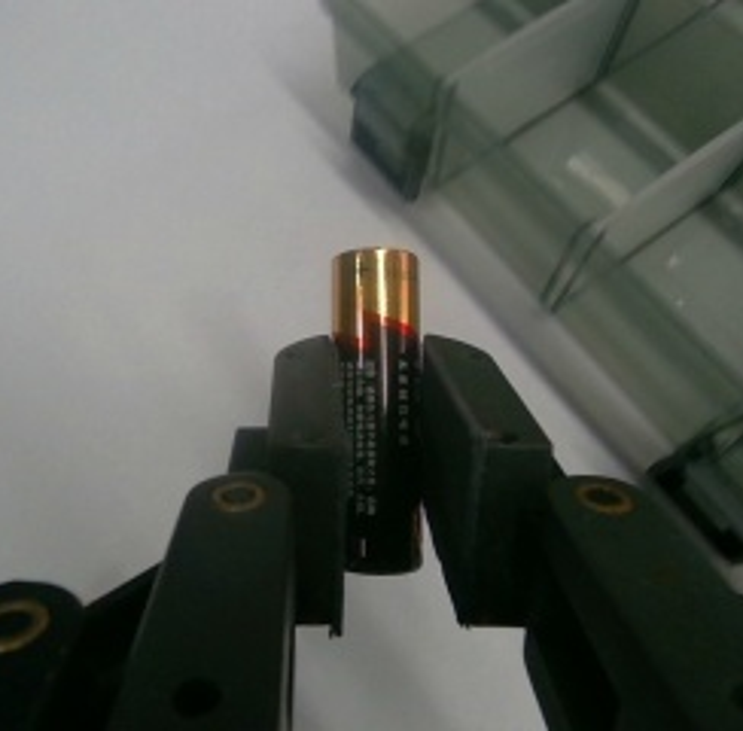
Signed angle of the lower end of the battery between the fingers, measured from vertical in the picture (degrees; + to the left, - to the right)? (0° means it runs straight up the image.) -3
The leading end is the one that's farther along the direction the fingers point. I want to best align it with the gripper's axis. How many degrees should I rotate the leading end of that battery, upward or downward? turn it downward by 66°
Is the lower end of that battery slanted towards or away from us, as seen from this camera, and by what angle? towards us by 2°
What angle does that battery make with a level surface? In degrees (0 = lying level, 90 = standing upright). 13°
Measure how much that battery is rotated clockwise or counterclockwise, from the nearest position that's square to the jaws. counterclockwise by 3°
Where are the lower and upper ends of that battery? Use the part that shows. (388, 574) and (373, 248)
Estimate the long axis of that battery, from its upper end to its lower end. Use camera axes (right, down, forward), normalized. [0.05, 0.99, -0.10]
